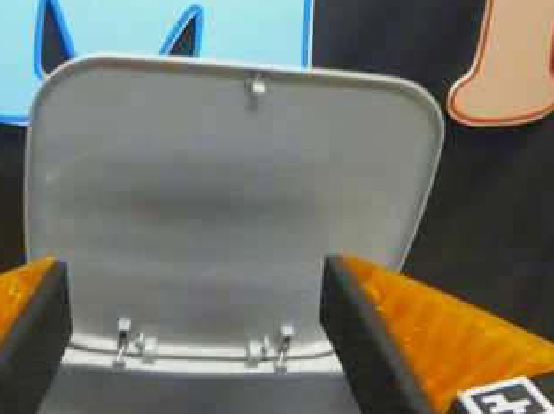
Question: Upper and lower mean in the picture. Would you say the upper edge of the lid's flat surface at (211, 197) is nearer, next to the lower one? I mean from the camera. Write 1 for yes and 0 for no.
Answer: 1

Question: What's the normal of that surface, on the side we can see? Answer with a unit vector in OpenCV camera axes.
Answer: (0.17, 0.53, -0.83)

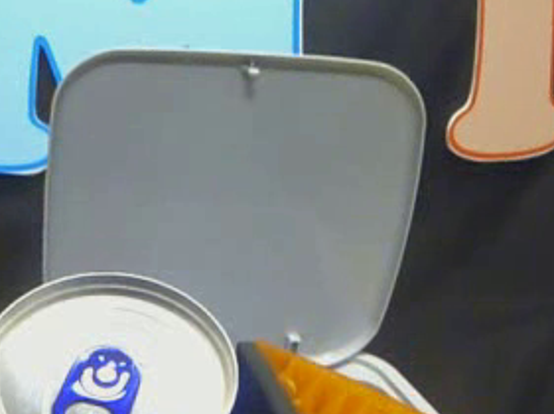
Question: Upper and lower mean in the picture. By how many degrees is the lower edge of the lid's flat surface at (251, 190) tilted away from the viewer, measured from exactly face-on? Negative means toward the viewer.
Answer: 20

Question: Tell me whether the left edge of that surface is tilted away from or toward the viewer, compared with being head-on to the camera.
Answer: toward

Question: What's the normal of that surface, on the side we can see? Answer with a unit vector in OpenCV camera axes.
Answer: (0.19, 0.37, -0.91)

